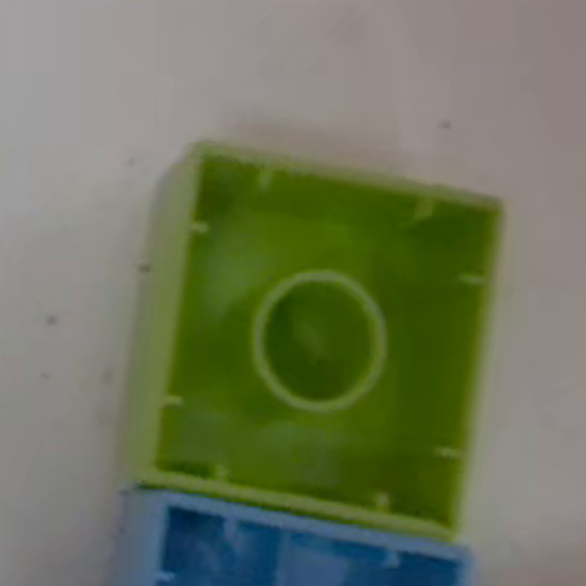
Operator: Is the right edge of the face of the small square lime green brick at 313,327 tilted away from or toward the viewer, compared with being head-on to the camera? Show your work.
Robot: Normal (right, down, forward): [0.24, -0.09, -0.97]
Result: Away from the viewer
